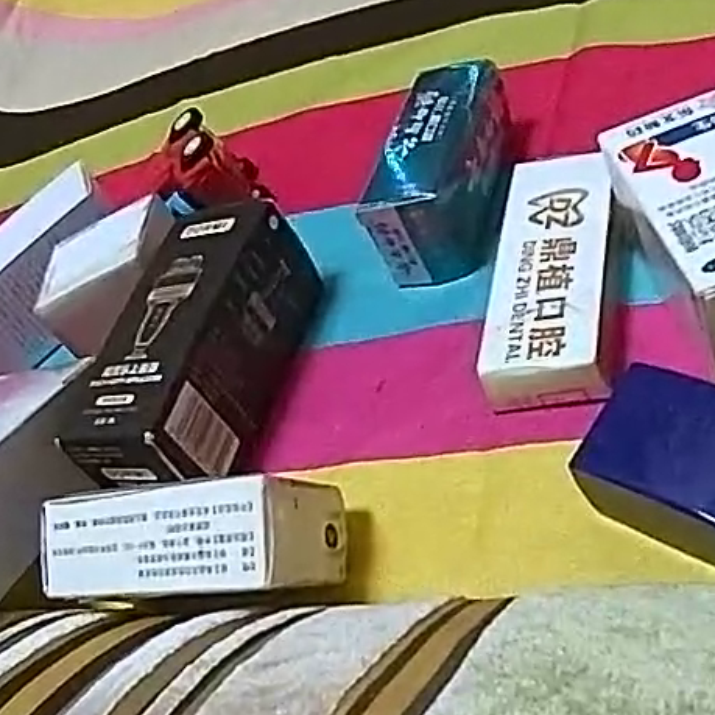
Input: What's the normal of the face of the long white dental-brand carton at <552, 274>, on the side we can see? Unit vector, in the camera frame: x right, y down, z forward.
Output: (-0.41, -0.63, -0.66)
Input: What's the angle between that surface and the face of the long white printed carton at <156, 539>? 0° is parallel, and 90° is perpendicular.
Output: 26°.
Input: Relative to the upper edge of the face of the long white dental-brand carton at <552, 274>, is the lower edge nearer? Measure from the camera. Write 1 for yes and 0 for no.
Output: 1
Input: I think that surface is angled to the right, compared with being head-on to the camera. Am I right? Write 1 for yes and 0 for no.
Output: 0
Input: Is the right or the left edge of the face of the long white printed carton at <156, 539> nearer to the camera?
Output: The right edge.
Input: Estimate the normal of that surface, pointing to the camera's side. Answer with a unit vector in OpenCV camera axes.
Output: (-0.48, -0.22, -0.85)
